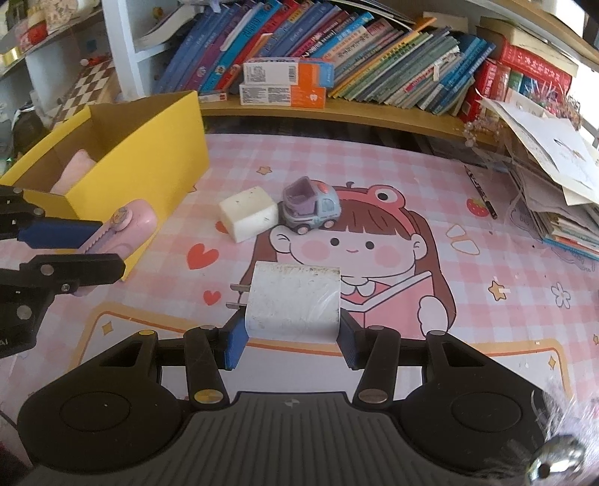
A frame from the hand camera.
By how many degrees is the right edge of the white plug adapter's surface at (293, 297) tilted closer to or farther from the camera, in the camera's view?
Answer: 0°.
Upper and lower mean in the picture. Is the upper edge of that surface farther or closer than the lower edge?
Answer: Farther.
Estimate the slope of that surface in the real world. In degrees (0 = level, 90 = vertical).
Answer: 6°.
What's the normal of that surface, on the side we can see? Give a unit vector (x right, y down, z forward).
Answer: (0.01, -0.57, -0.82)
